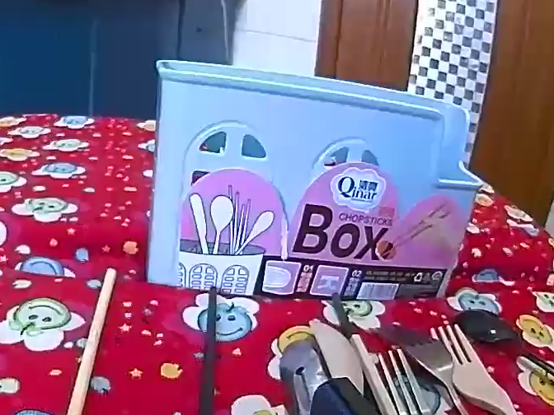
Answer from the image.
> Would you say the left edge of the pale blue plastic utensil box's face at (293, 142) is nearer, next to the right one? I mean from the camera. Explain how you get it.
Normal (right, down, forward): [0.21, 0.34, -0.92]
Result: yes
